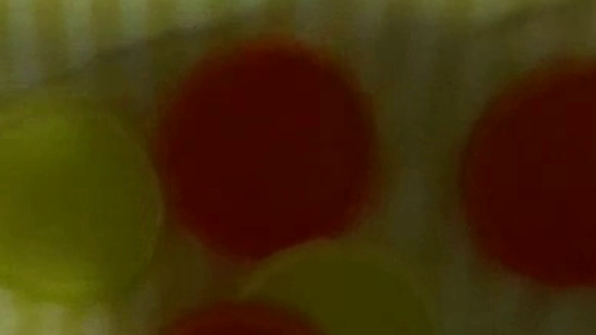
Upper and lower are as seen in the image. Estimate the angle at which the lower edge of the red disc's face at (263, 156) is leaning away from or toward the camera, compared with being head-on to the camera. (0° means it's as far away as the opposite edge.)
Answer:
away from the camera by 4 degrees
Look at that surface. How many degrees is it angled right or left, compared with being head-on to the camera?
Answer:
right by 1 degree
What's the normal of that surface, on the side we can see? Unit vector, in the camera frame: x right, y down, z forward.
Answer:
[0.05, 0.09, -1.00]
